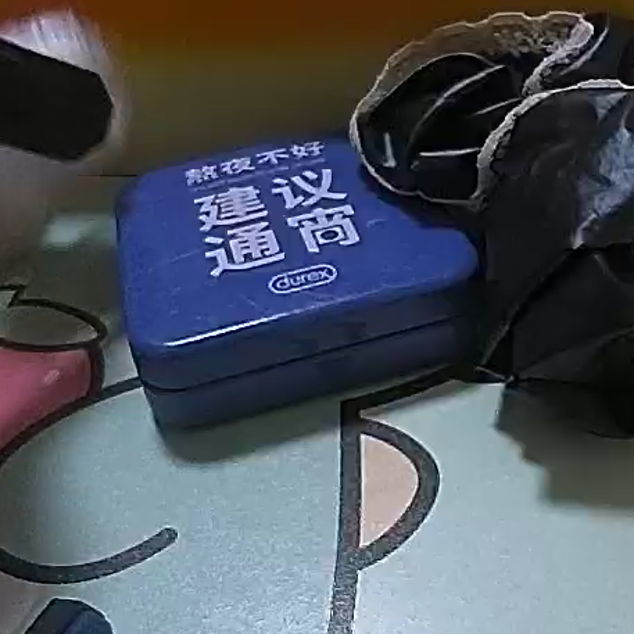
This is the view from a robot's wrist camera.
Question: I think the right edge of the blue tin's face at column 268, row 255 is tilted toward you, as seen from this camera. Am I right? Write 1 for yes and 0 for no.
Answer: 1

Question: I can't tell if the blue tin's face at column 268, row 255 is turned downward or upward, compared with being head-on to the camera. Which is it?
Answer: up

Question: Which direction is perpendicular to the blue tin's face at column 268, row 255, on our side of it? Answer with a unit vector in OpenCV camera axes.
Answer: (-0.13, -0.75, -0.65)

